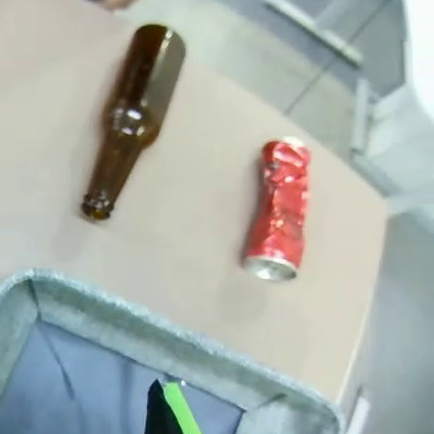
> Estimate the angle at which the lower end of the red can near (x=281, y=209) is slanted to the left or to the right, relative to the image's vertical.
7° left.
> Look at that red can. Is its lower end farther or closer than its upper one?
Closer.
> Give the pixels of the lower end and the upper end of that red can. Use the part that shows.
(x=270, y=280) and (x=288, y=137)
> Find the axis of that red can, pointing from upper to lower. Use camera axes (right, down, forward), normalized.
(-0.18, 0.91, -0.38)
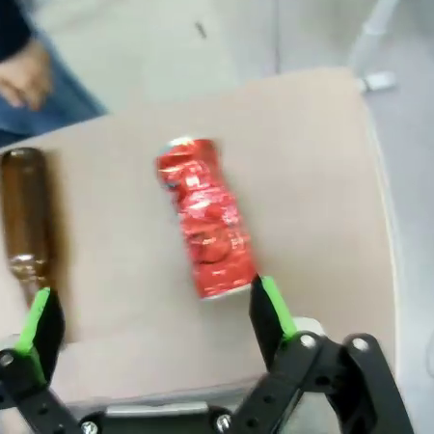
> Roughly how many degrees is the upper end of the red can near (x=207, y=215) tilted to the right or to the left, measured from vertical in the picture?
21° left.
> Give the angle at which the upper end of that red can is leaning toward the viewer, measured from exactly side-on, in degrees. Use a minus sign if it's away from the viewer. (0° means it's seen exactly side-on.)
-7
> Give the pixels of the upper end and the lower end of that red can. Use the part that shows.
(x=176, y=139) and (x=236, y=292)
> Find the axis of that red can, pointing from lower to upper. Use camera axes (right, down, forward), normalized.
(-0.37, -0.93, 0.10)
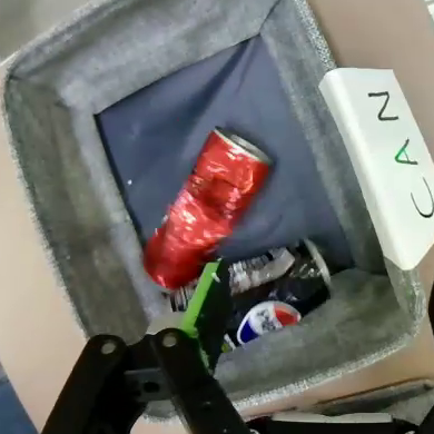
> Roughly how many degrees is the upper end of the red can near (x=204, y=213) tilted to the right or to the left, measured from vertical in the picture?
33° right.
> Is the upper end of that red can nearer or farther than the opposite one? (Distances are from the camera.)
Nearer.
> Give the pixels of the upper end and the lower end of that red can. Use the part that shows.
(x=252, y=144) and (x=159, y=284)
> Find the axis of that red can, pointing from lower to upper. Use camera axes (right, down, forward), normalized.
(0.52, -0.76, -0.39)
